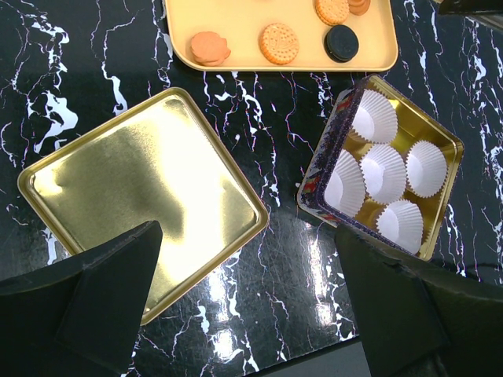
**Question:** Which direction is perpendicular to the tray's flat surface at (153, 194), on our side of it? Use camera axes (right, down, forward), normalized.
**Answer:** x=0.33, y=-0.07, z=-0.94

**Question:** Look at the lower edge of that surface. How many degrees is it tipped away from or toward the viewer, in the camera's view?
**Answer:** Toward by 3°

